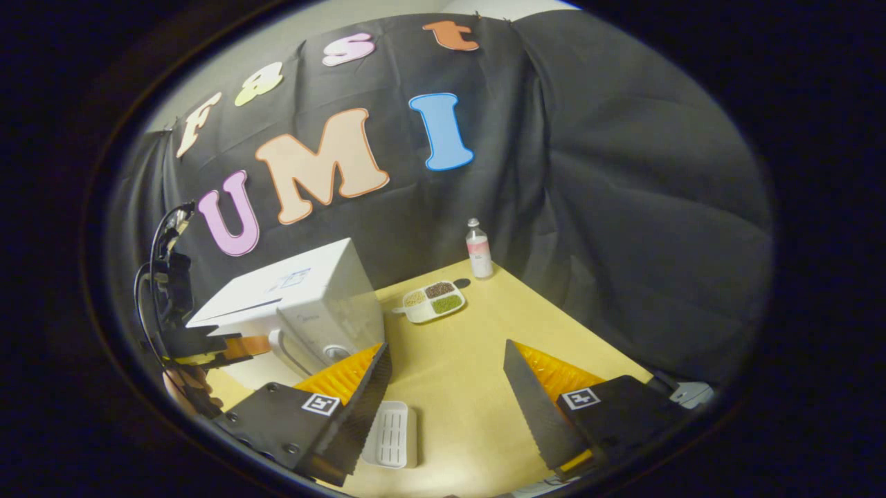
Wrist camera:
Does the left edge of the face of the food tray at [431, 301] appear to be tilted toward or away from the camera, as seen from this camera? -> Away.
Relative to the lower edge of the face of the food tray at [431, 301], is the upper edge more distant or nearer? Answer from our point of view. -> More distant.
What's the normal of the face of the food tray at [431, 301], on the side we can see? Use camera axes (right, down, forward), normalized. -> x=-0.27, y=-0.88, z=-0.40
